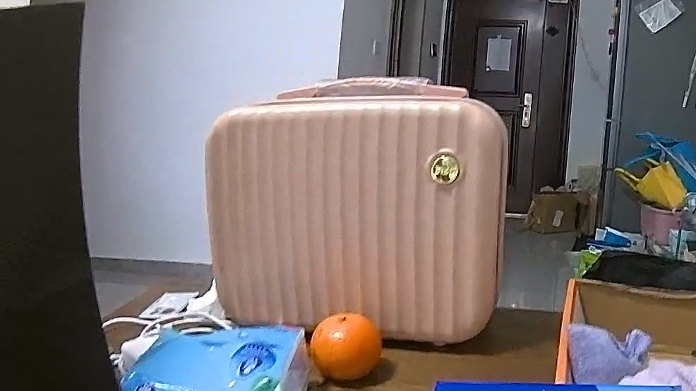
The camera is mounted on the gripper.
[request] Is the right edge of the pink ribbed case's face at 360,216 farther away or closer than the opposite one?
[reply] closer
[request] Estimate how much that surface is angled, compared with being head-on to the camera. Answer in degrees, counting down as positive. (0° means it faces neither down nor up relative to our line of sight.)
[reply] 12
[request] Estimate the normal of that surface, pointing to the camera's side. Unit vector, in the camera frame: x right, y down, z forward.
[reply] [-0.34, 0.16, -0.93]
